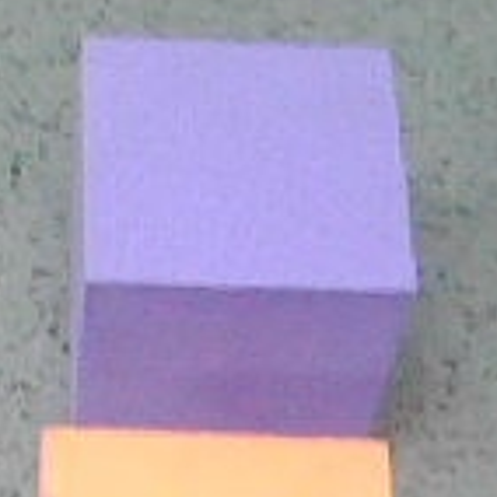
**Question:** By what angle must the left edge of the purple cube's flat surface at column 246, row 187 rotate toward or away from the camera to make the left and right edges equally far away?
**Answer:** Turn it away from the camera by 9°.

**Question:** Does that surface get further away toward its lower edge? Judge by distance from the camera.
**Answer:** No.

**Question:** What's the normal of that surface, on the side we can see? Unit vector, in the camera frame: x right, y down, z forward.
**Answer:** x=0.12, y=-0.67, z=-0.73

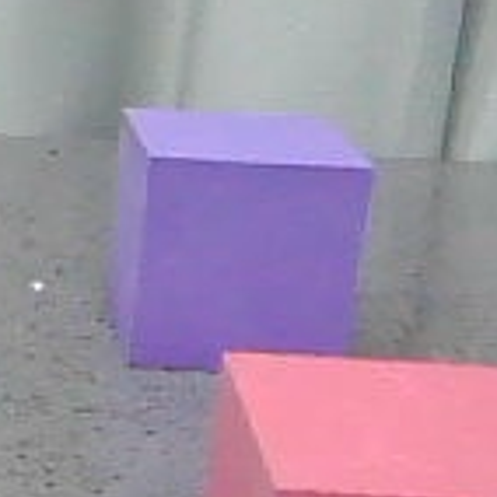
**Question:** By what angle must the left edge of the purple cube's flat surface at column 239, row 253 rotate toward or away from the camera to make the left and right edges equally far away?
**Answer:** Turn it away from the camera by 12°.

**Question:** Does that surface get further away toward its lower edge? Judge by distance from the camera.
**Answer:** Yes.

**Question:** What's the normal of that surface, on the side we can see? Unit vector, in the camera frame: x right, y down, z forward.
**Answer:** x=0.20, y=0.32, z=-0.93

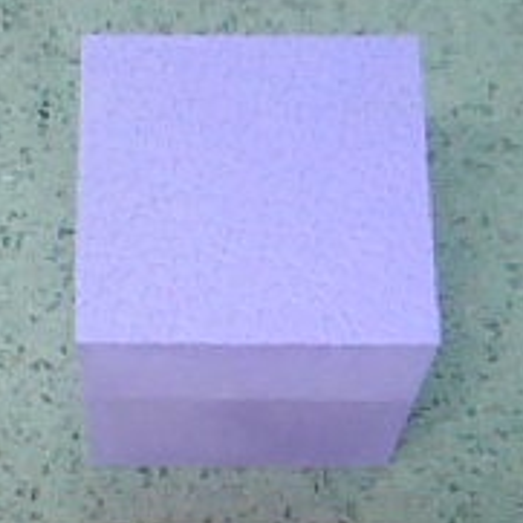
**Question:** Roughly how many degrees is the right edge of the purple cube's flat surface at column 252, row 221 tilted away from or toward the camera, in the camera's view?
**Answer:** Away from the camera by 2°.

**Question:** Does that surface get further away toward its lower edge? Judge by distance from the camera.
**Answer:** No.

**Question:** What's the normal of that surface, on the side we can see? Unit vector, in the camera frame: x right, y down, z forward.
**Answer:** x=0.04, y=-0.46, z=-0.89

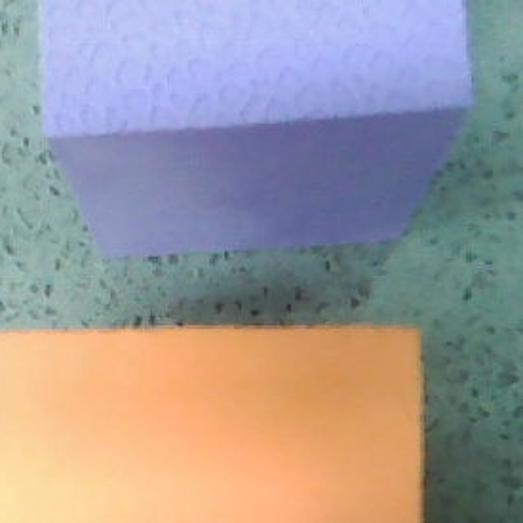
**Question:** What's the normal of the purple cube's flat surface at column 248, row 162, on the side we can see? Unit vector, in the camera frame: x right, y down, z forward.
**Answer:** x=0.04, y=0.96, z=-0.28

